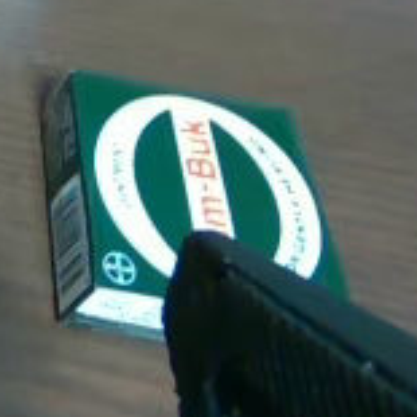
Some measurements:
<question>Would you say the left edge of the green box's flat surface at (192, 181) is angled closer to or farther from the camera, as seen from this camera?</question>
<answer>closer to the camera</answer>
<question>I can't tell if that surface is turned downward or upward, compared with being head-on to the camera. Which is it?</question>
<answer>upward</answer>
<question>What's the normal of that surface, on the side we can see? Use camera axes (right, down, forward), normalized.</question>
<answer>[0.44, -0.46, -0.77]</answer>
